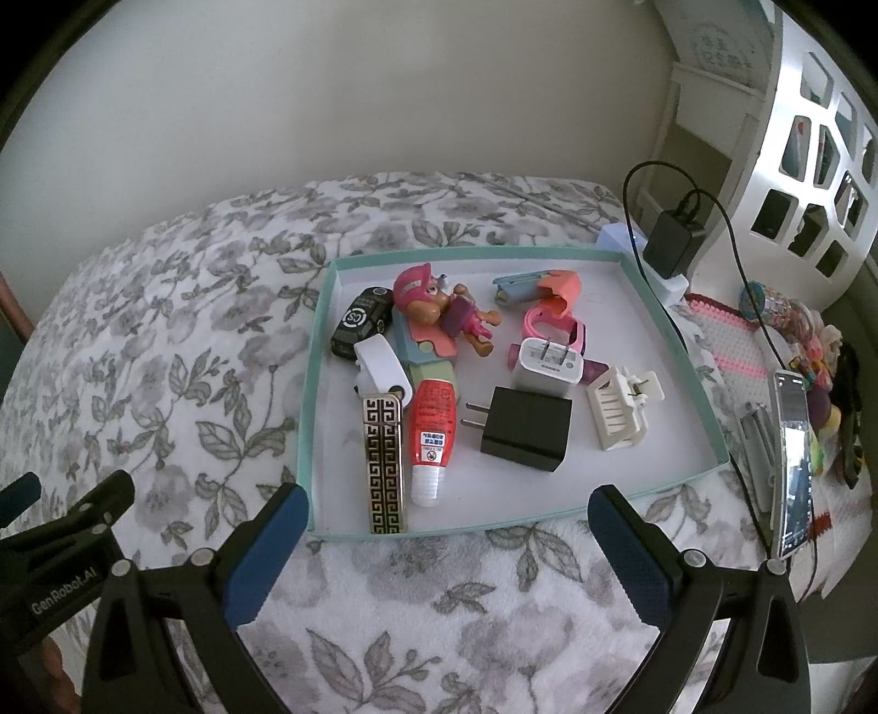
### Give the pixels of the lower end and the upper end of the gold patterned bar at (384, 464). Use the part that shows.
(389, 533) and (381, 394)

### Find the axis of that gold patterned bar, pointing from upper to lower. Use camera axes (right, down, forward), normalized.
[0.02, 1.00, -0.09]

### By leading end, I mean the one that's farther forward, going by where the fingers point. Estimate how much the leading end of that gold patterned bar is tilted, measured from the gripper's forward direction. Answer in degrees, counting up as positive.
75

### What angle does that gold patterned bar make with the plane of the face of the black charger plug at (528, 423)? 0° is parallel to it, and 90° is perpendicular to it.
31 degrees

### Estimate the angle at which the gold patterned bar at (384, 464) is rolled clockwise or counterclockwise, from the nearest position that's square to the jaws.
Counterclockwise by 2 degrees

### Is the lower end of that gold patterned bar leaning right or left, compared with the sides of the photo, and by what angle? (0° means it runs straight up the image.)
Right by 3 degrees

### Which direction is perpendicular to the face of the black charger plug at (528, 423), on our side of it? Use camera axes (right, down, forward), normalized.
[-0.12, -0.58, -0.81]

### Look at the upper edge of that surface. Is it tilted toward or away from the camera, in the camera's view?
Away from the camera

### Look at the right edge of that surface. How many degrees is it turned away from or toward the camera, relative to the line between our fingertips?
Toward the camera by 6 degrees

